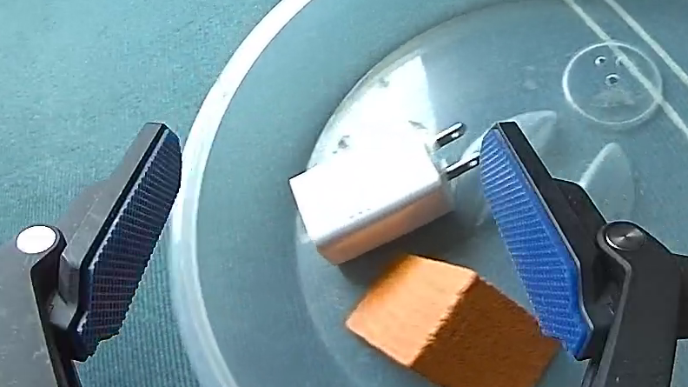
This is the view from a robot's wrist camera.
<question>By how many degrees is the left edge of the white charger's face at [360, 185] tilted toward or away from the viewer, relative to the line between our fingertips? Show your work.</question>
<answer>Normal (right, down, forward): x=-0.29, y=-0.40, z=-0.87
Line between the fingertips: x=1.00, y=0.00, z=0.02
Result: Away by 18 degrees</answer>
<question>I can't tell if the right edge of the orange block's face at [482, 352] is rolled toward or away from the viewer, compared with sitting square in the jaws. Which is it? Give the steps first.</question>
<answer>Normal (right, down, forward): x=0.33, y=0.07, z=-0.94
Line between the fingertips: x=1.00, y=0.00, z=0.02
Result: Away</answer>
